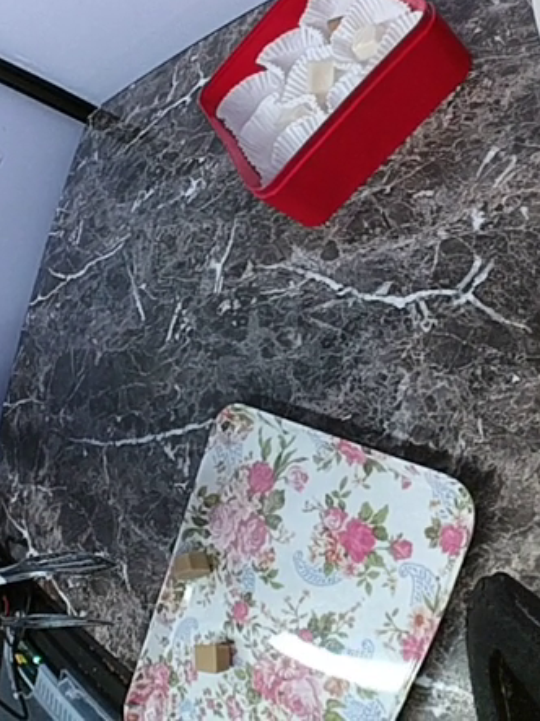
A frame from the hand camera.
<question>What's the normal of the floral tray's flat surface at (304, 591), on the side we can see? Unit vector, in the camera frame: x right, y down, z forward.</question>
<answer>(-0.68, -0.25, -0.68)</answer>
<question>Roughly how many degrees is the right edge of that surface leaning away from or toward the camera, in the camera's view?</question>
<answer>toward the camera by 40 degrees</answer>
